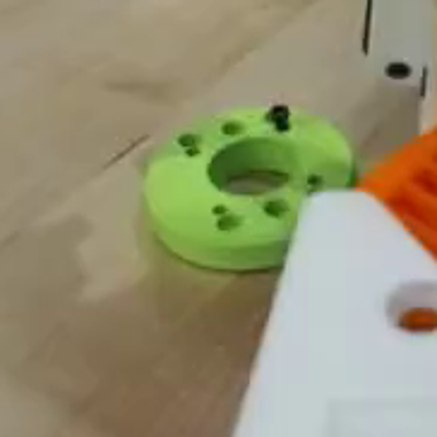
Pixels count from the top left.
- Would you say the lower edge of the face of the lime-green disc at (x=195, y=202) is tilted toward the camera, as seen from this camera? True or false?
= True
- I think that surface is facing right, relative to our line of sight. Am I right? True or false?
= False
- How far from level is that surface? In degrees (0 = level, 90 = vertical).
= 1°
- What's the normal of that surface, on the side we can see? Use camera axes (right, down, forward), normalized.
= (-0.14, -0.70, -0.70)
